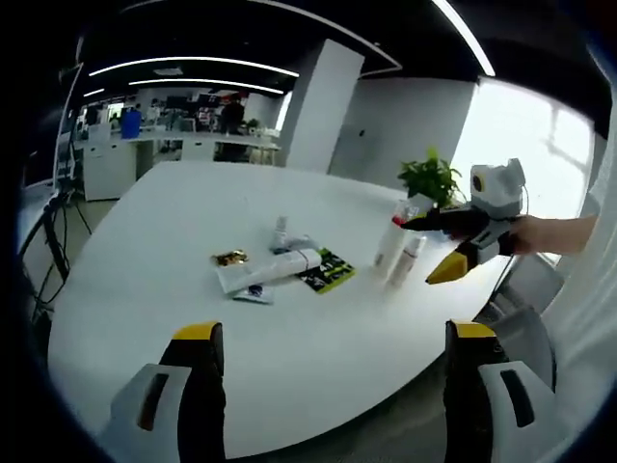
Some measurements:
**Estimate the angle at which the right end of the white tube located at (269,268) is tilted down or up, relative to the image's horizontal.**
up by 15°

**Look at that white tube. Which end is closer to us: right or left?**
the left end

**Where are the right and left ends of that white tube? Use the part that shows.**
(320,254) and (219,282)

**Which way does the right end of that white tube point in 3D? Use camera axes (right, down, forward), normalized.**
x=0.82, y=-0.16, z=0.55

